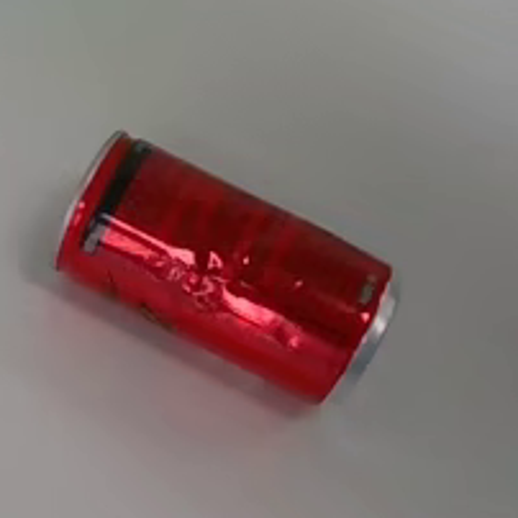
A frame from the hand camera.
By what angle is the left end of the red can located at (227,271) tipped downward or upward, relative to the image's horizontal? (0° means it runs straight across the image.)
Upward by 28°
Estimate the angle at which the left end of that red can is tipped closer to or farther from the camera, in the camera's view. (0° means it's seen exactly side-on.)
Closer to the camera by 5°
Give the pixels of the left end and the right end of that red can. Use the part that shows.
(79,193) and (376,350)
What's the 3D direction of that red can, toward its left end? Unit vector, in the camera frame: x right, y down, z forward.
x=-0.88, y=-0.47, z=-0.11
